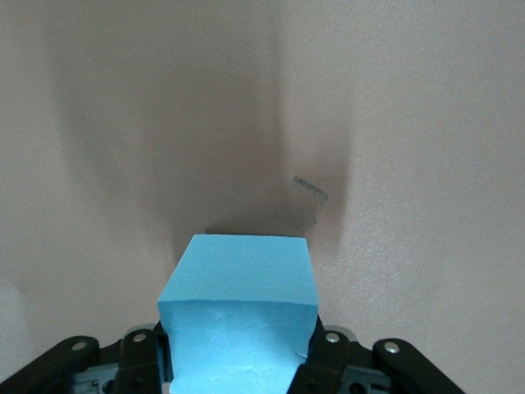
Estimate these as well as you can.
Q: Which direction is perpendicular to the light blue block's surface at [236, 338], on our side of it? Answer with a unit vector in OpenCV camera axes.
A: (-0.06, 0.29, -0.95)
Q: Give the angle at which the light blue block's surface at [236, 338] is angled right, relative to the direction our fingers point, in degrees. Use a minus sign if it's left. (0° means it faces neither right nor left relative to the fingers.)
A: -3
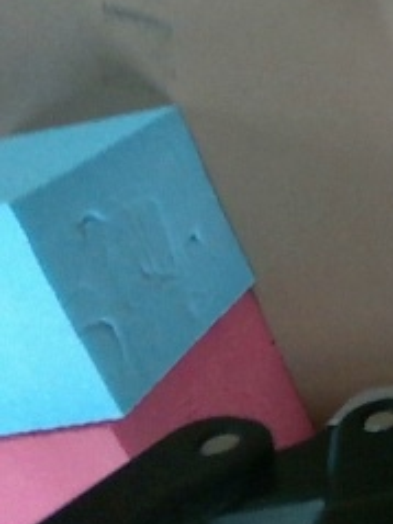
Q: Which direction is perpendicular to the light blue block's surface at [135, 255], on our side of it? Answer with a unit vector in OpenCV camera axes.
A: (0.75, -0.11, -0.65)
